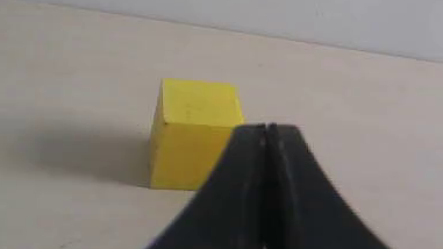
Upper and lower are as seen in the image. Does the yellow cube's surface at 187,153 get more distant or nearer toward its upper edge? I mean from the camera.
nearer
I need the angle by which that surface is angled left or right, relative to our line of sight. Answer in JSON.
{"direction": "right", "degrees": 5}
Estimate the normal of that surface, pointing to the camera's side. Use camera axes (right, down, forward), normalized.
(0.12, 0.61, -0.78)
